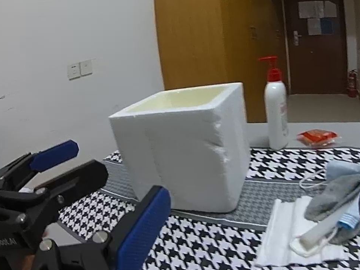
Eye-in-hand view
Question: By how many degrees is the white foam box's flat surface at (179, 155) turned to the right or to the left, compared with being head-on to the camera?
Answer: to the left by 27°

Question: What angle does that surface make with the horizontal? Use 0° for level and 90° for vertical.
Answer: 89°

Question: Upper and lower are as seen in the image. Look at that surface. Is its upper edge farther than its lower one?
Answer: no

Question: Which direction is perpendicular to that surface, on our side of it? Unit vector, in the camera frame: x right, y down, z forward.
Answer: [-0.40, 0.39, -0.83]

